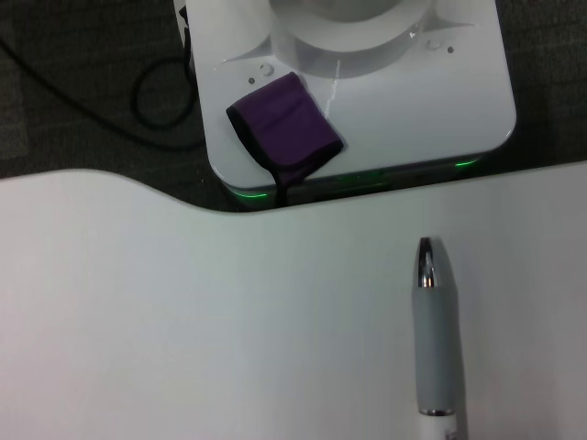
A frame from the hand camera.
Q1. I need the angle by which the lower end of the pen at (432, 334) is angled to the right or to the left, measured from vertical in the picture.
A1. 4° right

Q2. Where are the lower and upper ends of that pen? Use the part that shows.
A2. (439, 439) and (425, 237)

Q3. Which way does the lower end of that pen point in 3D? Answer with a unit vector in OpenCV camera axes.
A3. [0.02, 0.98, -0.20]

